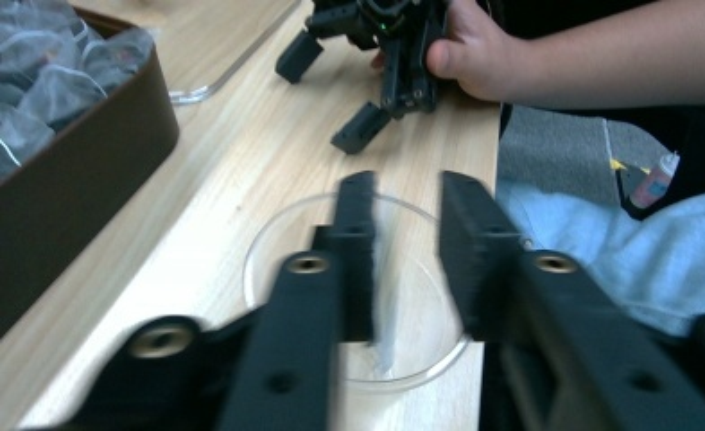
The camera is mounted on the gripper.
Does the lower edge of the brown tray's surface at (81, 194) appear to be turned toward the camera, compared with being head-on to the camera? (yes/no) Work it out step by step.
Normal (right, down, forward): x=0.95, y=0.28, z=-0.11
Result: no
